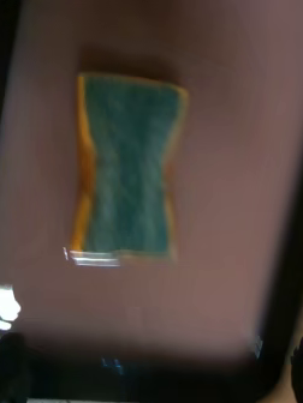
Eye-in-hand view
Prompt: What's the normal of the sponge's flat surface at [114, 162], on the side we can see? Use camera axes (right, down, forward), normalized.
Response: x=0.15, y=0.16, z=-0.98

